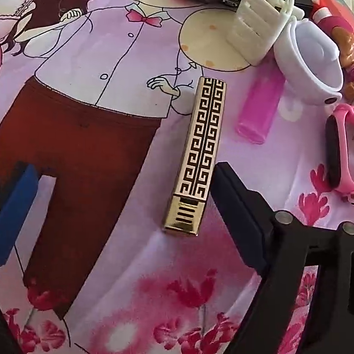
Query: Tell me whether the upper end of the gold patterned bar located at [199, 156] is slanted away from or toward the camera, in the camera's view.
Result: Away.
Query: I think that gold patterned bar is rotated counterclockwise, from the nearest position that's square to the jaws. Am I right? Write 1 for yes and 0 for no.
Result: 0
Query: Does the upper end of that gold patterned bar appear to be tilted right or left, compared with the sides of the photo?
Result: Right.
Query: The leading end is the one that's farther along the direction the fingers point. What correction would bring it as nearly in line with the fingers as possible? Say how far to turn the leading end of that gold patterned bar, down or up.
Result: Turn it down by 44°.
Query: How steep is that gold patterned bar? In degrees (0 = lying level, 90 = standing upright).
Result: 1°.
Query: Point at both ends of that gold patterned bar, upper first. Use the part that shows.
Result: [214, 78] and [179, 233]
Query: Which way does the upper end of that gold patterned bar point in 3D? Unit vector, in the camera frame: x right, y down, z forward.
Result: (0.24, -0.93, 0.27)
